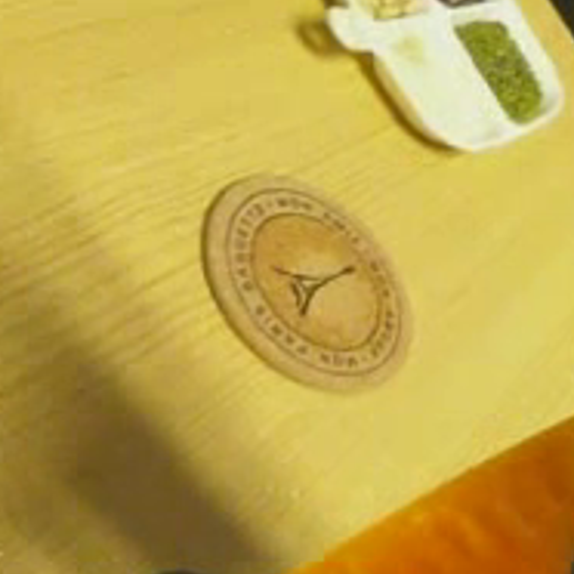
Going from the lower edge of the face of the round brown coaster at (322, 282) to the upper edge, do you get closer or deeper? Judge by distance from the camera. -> deeper
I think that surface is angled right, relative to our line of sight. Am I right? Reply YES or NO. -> YES
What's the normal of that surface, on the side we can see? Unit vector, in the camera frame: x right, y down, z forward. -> [0.53, -0.38, -0.76]
